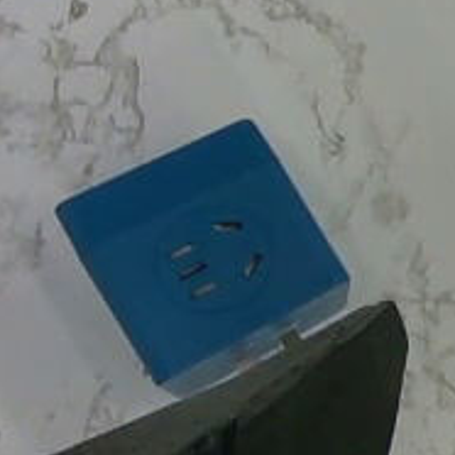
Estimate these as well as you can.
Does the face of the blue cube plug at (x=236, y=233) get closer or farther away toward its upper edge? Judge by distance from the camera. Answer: farther away
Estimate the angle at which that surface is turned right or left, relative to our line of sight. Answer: 5° left
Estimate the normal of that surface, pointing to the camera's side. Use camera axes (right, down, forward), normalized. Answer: x=-0.09, y=-0.23, z=-0.97
